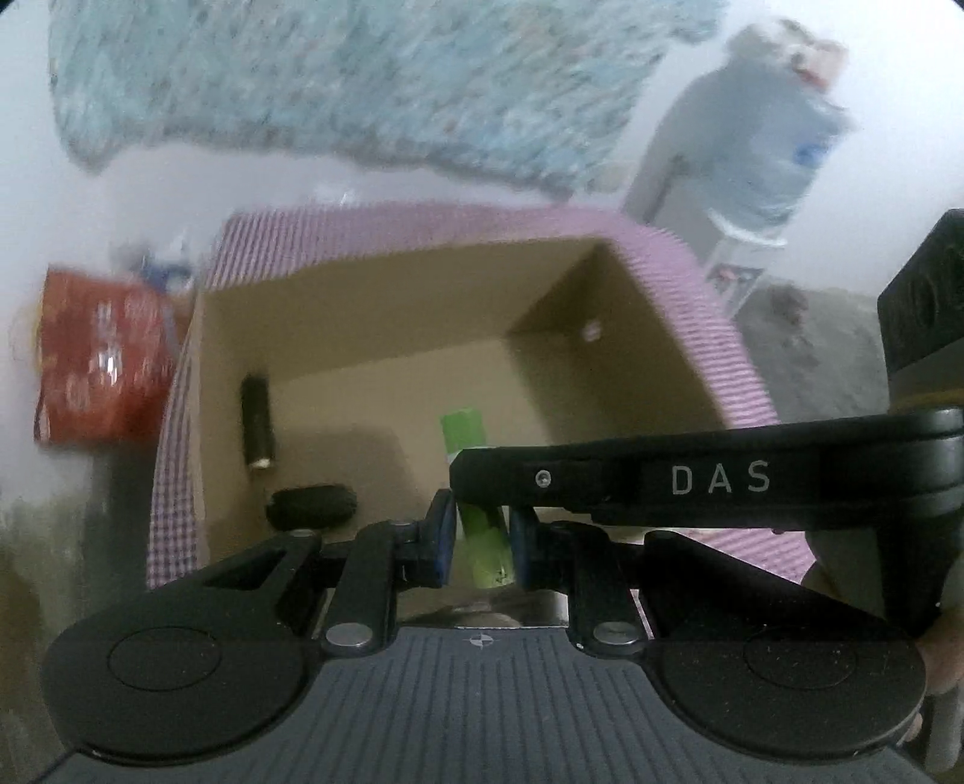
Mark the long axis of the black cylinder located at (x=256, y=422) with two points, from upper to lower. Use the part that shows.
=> (x=253, y=373) and (x=261, y=471)
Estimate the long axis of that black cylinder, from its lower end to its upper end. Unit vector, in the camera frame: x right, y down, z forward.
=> (-0.32, -0.82, 0.47)
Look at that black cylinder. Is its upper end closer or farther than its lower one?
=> farther
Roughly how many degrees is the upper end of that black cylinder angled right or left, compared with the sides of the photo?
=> left by 5 deg
